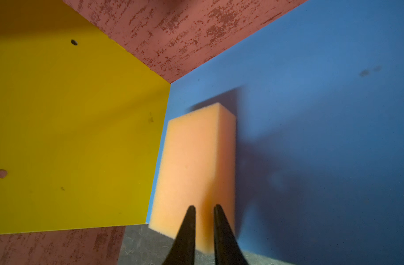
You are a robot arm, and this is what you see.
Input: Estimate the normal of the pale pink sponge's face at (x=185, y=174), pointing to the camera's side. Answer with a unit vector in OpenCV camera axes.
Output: (-0.63, -0.35, -0.69)
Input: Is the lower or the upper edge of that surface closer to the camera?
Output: Lower
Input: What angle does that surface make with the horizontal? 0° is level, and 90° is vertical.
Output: 1 degree
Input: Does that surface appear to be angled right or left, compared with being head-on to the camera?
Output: Left
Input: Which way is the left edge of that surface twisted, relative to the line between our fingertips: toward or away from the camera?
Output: Away
